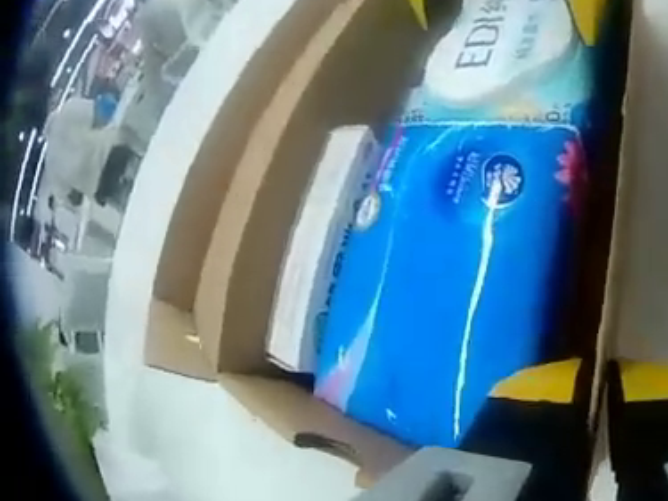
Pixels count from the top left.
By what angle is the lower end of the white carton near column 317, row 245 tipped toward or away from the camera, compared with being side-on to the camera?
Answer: 7 degrees toward
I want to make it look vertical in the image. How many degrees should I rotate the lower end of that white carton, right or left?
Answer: Turn it 18 degrees right
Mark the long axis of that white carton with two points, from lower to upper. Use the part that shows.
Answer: column 287, row 369 and column 366, row 126
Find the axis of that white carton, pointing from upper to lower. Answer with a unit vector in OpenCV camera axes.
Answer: (-0.34, 0.93, -0.11)
